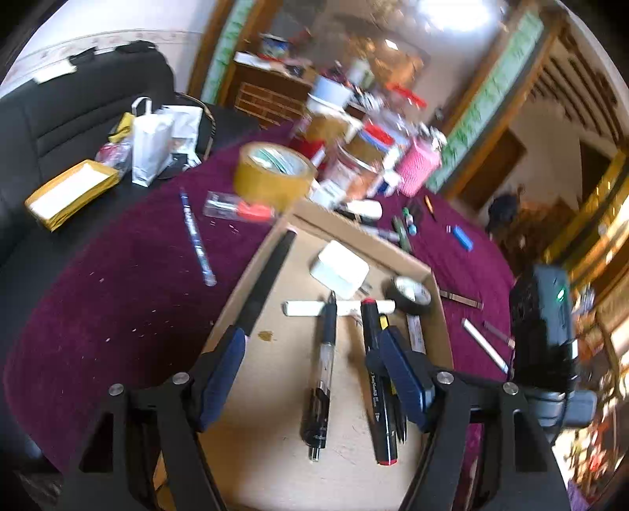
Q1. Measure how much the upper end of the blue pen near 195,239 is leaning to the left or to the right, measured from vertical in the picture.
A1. Left by 17°.

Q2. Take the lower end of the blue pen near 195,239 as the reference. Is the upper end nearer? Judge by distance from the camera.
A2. No.

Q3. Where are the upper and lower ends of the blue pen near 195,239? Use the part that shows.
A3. 182,190 and 212,286

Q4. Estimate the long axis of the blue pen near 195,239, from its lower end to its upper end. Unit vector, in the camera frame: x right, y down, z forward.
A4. (-0.49, -0.78, 0.39)

